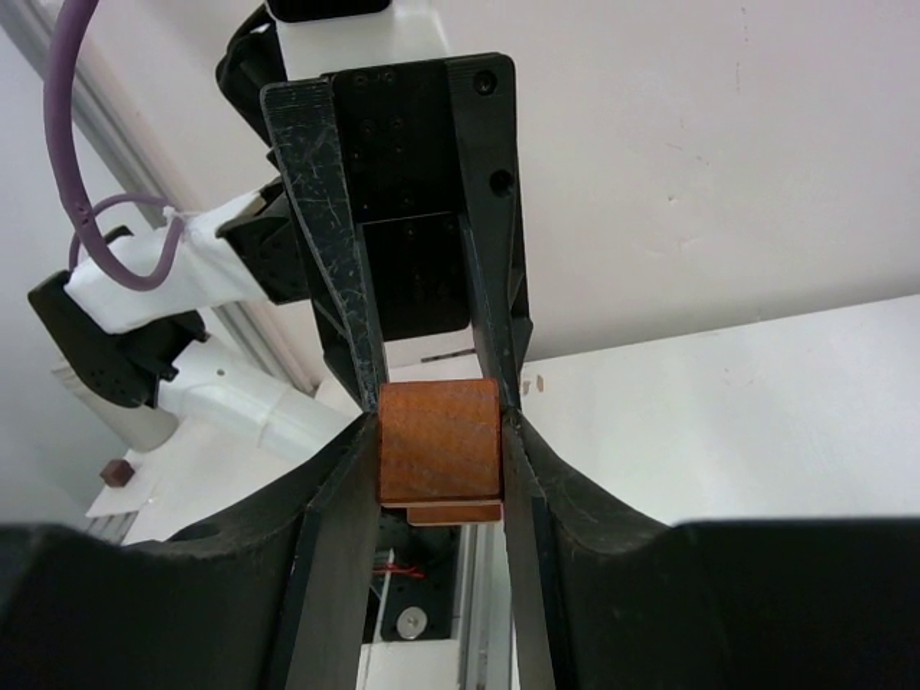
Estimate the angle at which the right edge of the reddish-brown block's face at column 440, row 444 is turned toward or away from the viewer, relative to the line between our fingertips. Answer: 2 deg toward.
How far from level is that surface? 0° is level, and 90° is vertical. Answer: 33 deg.
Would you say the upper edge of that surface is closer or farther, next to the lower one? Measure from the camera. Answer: Farther.
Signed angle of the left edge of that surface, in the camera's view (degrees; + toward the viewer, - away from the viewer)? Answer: -5
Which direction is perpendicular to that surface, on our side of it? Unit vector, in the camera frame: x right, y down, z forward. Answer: (-0.05, -0.35, -0.93)
